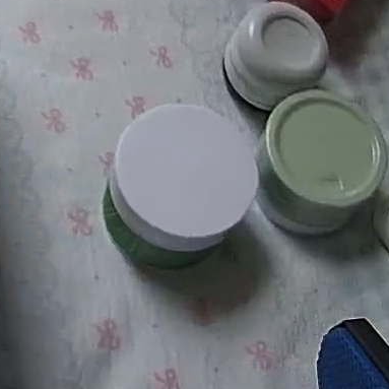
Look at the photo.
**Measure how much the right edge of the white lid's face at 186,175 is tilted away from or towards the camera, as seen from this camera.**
13 deg away from the camera

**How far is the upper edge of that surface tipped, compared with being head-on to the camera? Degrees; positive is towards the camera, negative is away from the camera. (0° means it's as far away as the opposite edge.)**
-23

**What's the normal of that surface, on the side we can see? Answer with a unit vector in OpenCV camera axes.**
x=0.23, y=-0.36, z=-0.91

